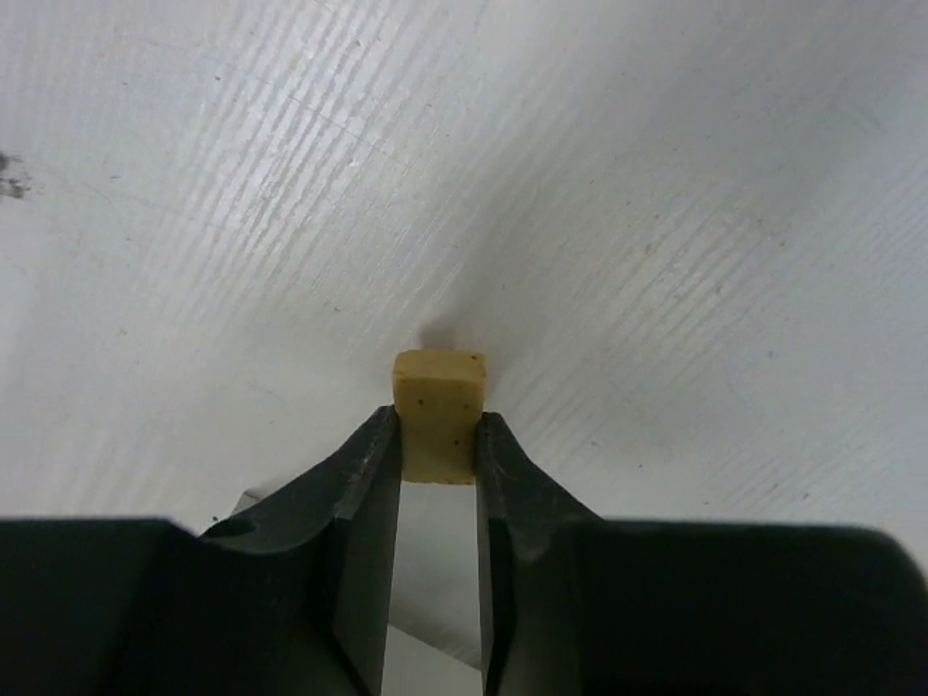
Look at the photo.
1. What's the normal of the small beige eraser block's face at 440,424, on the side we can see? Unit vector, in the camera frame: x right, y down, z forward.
x=-0.04, y=0.41, z=-0.91
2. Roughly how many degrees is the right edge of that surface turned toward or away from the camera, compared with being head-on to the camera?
Toward by 6 deg
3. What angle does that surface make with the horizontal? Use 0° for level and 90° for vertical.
6 deg
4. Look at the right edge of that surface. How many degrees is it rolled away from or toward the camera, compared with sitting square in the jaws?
Toward by 3 deg
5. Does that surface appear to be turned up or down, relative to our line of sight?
Down
